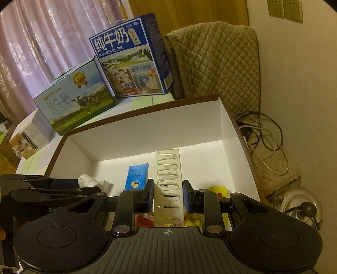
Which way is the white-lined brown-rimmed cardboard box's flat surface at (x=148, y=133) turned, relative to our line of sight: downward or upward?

down

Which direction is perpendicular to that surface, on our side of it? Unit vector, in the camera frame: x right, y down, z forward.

[0.01, 0.70, -0.72]

